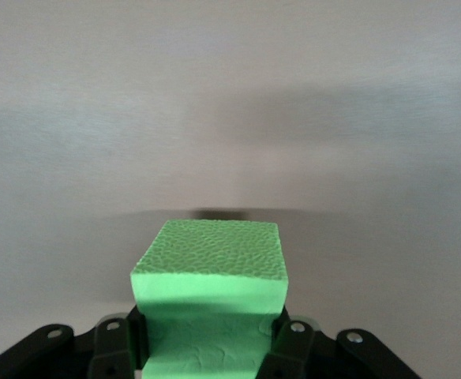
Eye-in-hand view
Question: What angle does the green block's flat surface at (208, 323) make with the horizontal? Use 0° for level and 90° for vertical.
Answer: 2°

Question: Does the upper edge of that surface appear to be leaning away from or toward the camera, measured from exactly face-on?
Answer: toward

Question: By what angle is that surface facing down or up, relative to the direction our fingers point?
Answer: down by 10°

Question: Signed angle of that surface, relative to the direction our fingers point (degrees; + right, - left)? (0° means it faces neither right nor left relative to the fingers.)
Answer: -1

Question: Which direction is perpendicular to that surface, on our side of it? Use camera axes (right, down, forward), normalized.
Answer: x=-0.03, y=0.25, z=-0.97

